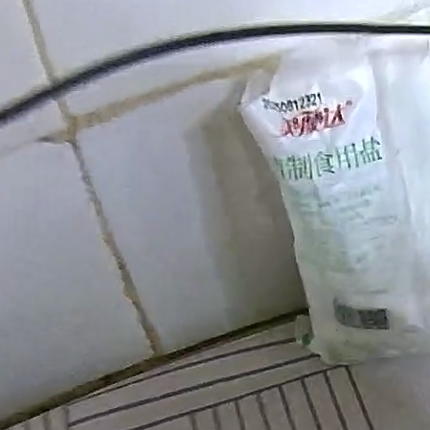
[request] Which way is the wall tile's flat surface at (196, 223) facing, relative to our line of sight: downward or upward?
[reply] Down.
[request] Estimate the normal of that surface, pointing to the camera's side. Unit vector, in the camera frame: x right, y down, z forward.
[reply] (0.17, 0.64, -0.75)
